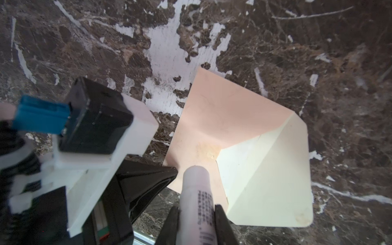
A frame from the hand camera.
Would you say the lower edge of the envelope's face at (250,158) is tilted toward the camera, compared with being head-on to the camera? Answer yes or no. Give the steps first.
Normal (right, down, forward): [-0.15, 0.26, -0.95]
Result: no
